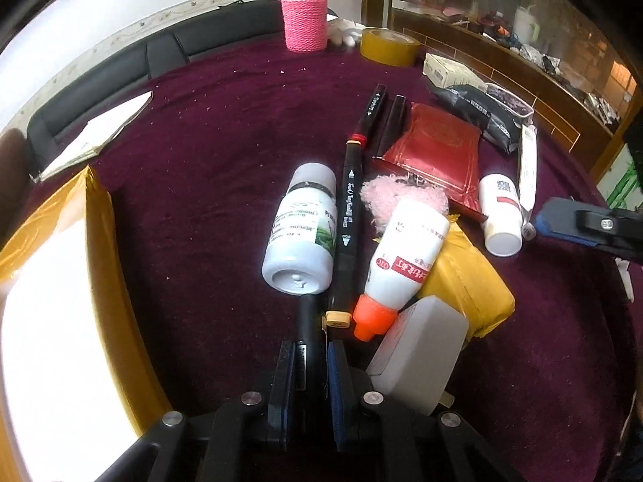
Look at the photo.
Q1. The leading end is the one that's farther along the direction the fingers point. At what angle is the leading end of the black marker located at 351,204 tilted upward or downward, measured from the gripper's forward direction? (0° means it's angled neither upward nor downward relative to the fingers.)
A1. 51 degrees up

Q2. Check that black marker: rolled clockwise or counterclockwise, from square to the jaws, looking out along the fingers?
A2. CW

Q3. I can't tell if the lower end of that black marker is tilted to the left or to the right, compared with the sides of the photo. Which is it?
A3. Left

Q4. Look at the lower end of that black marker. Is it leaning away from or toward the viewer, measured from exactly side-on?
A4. Toward

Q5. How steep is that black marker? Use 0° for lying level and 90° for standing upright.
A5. 1 degree

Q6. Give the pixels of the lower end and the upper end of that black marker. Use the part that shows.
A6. 331,326 and 366,82

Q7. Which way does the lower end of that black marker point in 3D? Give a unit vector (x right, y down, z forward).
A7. [-0.18, 0.81, -0.56]

